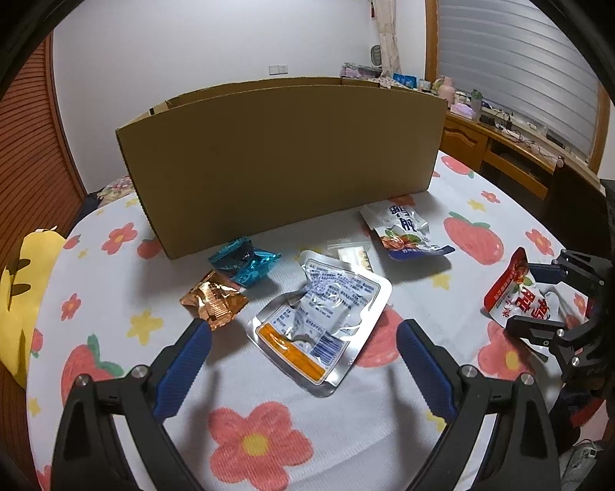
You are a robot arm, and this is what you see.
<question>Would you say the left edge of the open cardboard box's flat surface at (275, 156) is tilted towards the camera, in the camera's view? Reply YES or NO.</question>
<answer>YES</answer>
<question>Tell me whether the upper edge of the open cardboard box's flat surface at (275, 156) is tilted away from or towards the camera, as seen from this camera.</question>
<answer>towards</answer>
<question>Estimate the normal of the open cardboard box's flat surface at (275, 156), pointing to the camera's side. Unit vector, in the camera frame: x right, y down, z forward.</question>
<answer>[0.40, 0.65, -0.64]</answer>
